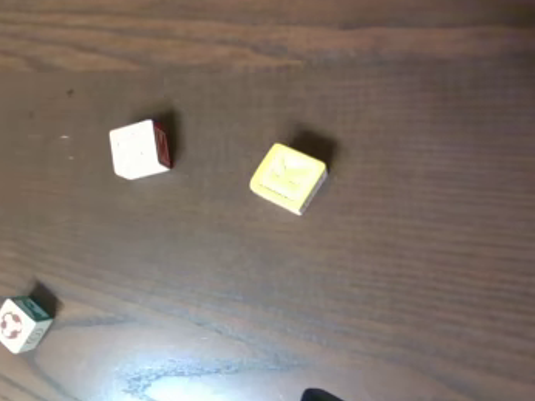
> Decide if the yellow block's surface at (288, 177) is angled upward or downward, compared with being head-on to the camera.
upward
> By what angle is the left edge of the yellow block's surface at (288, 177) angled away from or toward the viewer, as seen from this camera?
away from the viewer by 5 degrees
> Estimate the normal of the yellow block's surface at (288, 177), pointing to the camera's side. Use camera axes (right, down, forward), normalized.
(-0.12, -0.11, -0.99)
